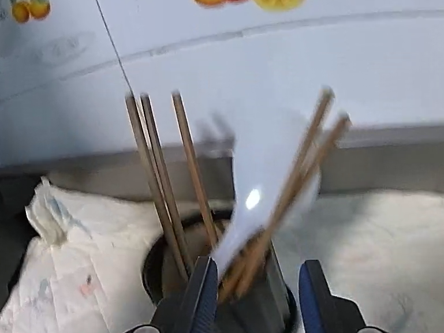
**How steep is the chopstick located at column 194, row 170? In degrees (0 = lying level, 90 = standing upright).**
45°

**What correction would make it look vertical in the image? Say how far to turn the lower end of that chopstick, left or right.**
turn it 14° left

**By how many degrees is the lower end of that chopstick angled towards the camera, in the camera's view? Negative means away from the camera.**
10

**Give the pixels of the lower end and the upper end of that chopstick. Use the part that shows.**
column 216, row 249 and column 175, row 91

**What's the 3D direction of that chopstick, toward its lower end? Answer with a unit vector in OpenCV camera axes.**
(0.26, 0.95, -0.16)

